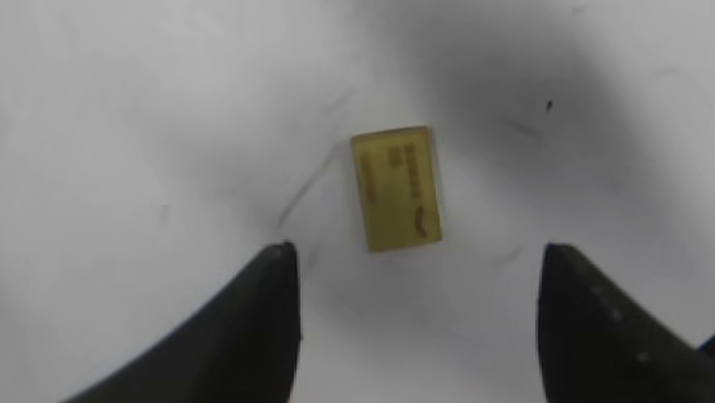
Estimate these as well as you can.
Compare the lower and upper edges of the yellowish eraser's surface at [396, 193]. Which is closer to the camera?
the upper edge
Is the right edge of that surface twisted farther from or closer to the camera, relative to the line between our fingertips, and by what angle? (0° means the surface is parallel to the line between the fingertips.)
farther from the camera by 6 deg
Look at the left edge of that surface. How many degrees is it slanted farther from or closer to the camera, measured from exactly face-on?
closer to the camera by 5 deg
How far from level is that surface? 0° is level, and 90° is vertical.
2 deg
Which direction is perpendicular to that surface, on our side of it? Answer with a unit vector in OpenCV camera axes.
[0.02, 0.25, -0.97]
